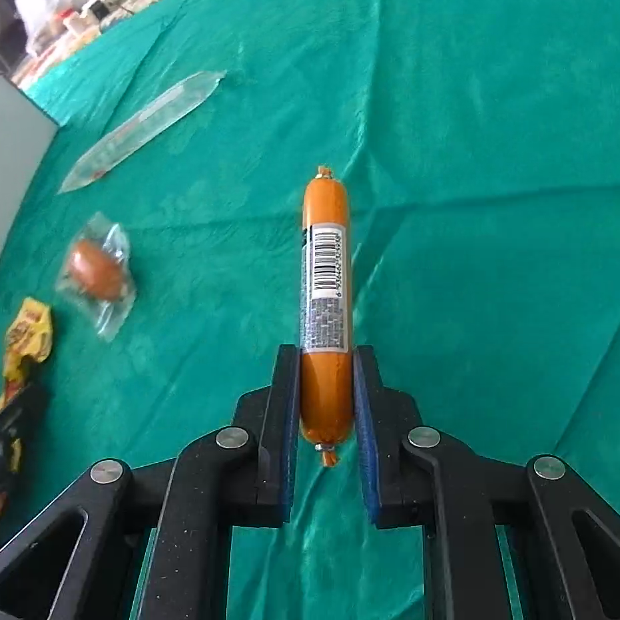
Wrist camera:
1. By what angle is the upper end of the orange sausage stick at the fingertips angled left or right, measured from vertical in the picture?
0 degrees
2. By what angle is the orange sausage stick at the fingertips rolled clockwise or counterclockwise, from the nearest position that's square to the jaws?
0 degrees
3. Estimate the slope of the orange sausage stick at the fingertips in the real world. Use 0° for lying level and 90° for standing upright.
0 degrees
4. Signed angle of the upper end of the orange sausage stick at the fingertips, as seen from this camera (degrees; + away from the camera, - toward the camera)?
22
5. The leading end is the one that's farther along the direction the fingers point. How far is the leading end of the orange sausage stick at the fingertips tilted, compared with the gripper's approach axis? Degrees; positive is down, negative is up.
-47
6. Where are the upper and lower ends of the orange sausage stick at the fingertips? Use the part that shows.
column 325, row 166 and column 326, row 466
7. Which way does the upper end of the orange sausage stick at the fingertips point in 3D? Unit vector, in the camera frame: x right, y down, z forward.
(0.01, -0.94, 0.34)
